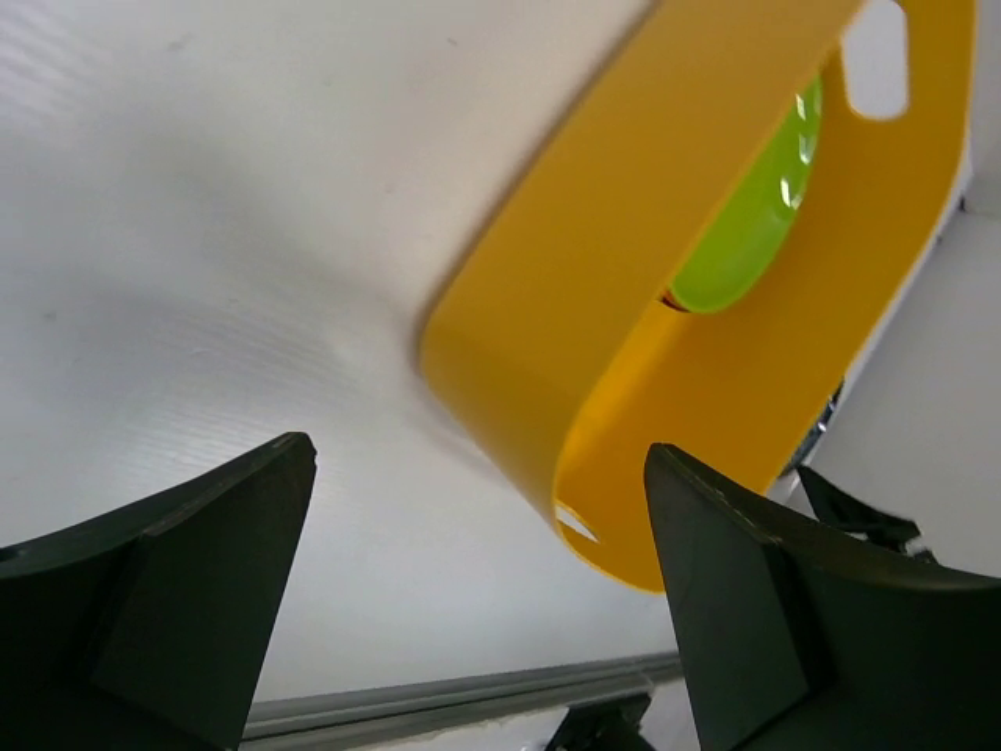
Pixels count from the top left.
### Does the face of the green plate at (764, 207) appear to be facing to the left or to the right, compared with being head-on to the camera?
Right.

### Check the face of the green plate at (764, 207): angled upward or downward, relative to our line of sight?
Down.

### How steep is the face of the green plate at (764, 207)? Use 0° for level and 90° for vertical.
8 deg.

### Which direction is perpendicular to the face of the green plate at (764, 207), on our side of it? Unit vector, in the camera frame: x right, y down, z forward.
(0.53, 0.38, -0.76)

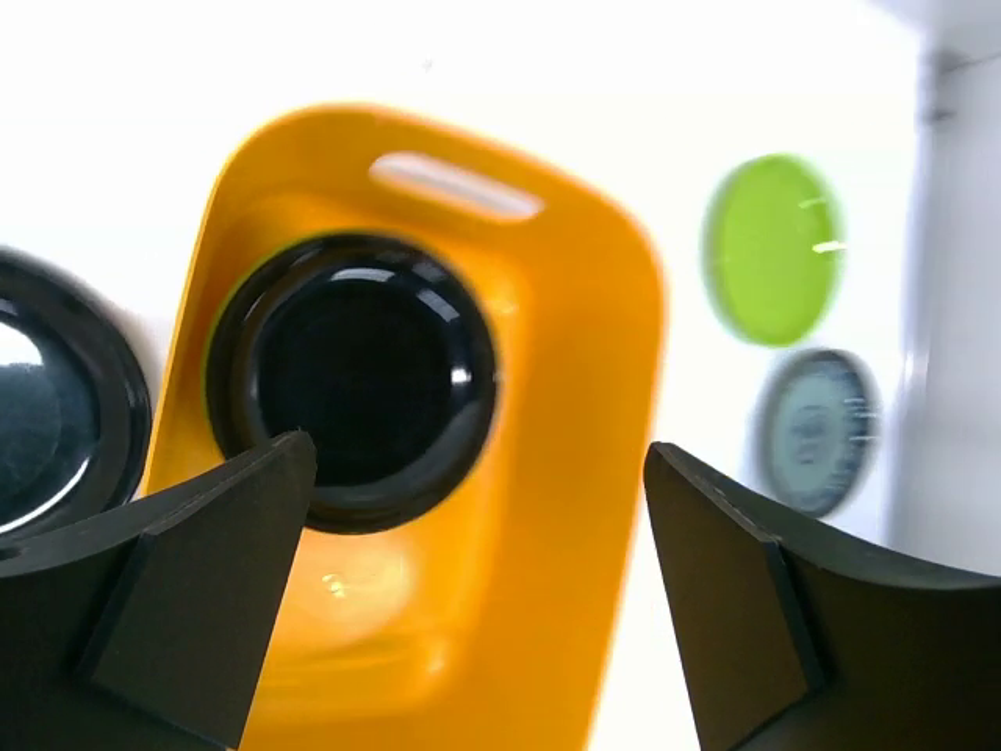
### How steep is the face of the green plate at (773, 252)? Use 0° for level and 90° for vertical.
0 deg.

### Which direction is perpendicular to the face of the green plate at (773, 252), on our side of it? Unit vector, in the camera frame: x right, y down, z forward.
(0.49, 0.09, -0.87)

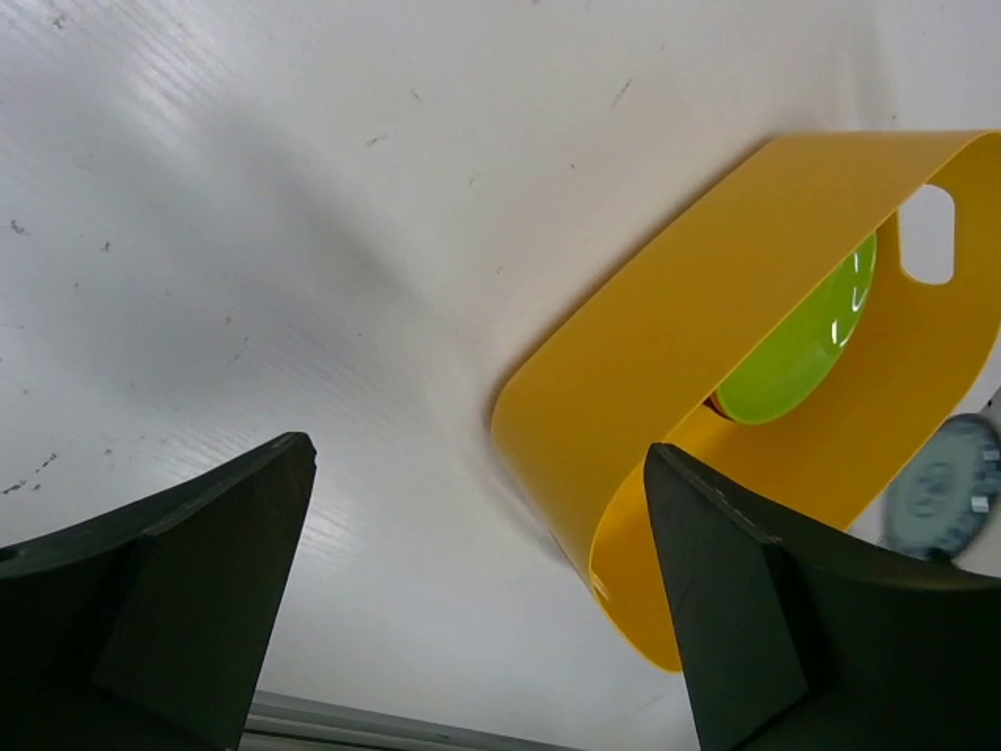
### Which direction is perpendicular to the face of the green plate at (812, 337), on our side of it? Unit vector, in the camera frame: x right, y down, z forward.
(0.41, 0.37, -0.83)

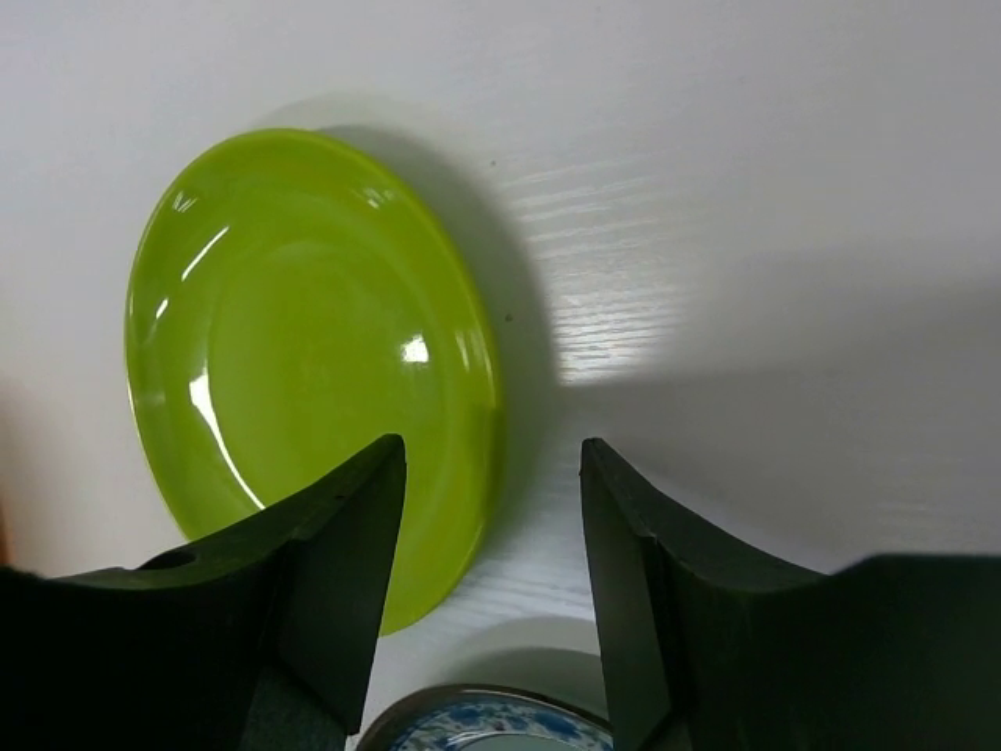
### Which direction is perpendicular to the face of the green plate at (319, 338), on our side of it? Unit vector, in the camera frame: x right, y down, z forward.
(-0.49, 0.17, -0.85)

